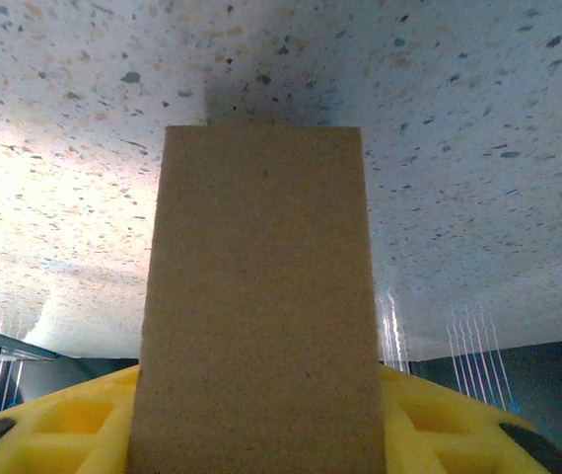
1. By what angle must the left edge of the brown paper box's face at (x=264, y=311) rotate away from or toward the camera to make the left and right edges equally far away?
turn it away from the camera by 3°
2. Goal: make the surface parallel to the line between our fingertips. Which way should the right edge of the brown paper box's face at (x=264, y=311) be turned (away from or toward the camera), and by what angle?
turn it toward the camera by 2°
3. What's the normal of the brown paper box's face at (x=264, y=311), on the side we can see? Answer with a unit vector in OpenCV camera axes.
[0.09, -0.24, -0.97]
